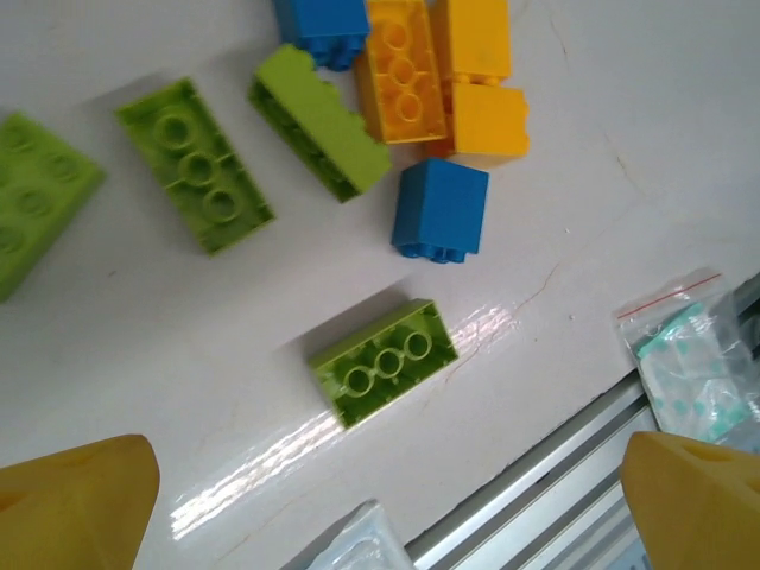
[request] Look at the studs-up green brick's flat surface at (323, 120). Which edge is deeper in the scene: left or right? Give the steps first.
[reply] Normal (right, down, forward): (0.32, 0.06, -0.94)
Result: right
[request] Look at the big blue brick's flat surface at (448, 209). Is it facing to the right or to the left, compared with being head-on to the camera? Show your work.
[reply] Normal (right, down, forward): (0.35, 0.04, -0.94)
Result: right
